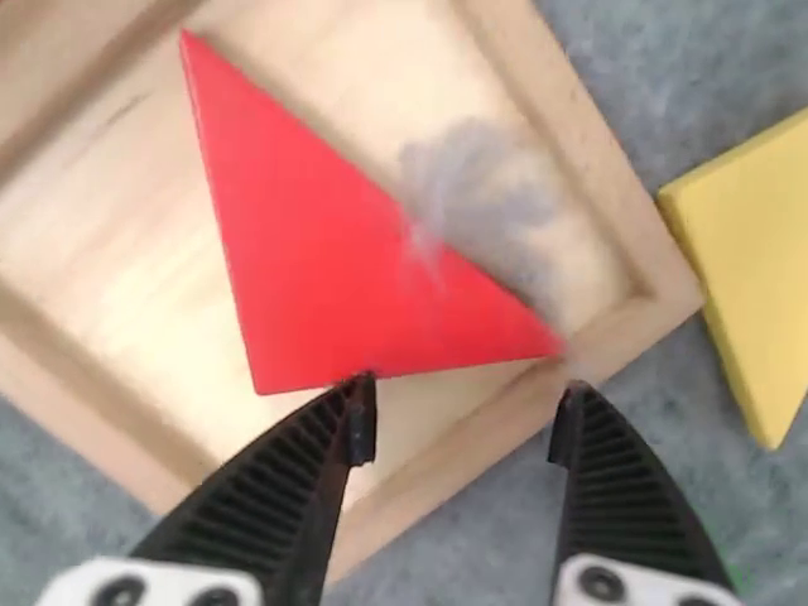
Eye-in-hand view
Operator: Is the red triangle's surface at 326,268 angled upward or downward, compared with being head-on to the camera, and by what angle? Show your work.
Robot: Normal (right, down, forward): (0.07, 0.28, -0.96)
Result: Downward by 13°
